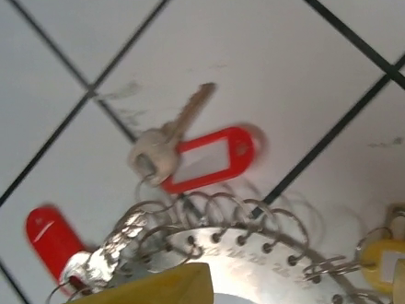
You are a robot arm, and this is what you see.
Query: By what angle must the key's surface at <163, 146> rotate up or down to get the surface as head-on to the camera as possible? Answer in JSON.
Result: {"turn": "down", "degrees": 3}
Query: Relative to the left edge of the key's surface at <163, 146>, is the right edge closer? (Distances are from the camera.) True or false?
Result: True
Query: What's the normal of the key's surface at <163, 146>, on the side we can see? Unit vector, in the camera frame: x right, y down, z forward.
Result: x=-0.47, y=-0.03, z=-0.88
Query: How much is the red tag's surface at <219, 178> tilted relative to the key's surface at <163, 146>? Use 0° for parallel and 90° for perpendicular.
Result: 5 degrees
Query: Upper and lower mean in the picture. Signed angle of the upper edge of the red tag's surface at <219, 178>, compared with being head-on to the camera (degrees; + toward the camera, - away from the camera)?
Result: 0
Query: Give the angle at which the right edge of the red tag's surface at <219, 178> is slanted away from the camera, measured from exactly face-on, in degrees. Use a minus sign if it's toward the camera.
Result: -30
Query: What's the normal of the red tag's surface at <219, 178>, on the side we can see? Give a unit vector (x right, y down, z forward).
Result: x=-0.54, y=-0.06, z=-0.84
